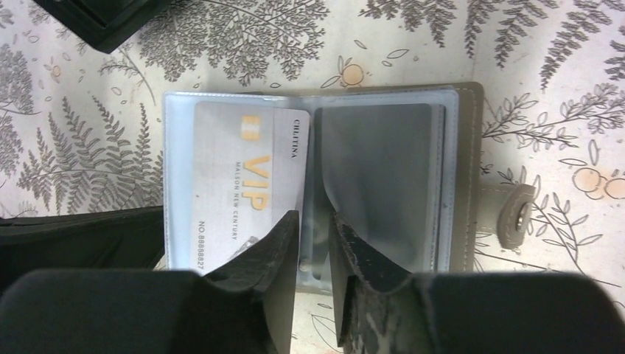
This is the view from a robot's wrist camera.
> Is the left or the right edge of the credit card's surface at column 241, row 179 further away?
left
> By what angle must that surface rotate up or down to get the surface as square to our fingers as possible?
turn it down by 41°
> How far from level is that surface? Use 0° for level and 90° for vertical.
15°
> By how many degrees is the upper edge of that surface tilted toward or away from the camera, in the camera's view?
toward by 10°
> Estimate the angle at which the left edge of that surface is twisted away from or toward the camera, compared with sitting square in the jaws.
away by 5°
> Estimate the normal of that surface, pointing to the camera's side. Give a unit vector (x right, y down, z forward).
(-0.10, 0.15, -0.98)
